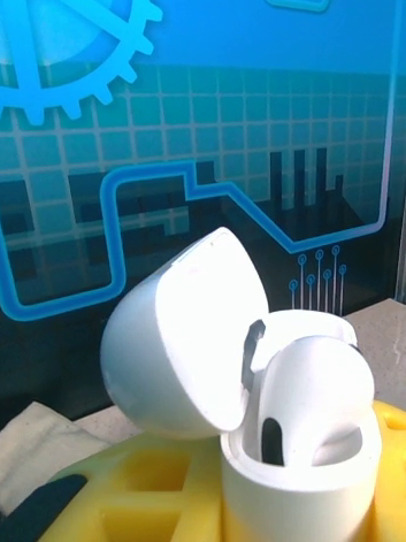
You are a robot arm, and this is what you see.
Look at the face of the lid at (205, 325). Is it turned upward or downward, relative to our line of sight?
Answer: Upward.
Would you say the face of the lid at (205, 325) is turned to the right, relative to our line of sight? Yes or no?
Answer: Yes.
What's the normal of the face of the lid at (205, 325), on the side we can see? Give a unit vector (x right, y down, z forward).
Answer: [0.85, -0.42, -0.32]
